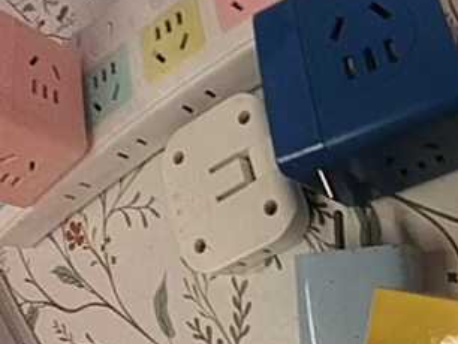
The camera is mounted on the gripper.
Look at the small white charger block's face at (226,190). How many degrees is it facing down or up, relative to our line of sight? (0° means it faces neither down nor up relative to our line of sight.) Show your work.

Normal (right, down, forward): [-0.56, -0.24, -0.79]
Result: 14 degrees up

